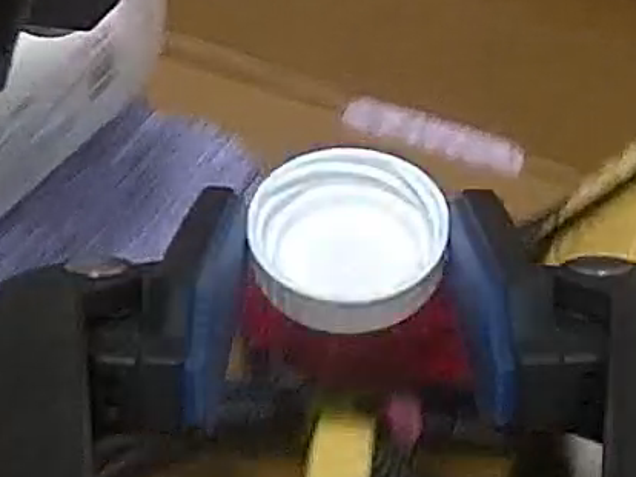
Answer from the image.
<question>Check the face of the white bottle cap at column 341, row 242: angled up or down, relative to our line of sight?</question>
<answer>up</answer>
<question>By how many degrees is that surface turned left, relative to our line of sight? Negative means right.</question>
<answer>1</answer>
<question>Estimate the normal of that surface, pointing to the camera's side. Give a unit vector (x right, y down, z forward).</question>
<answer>(-0.03, -0.56, -0.83)</answer>
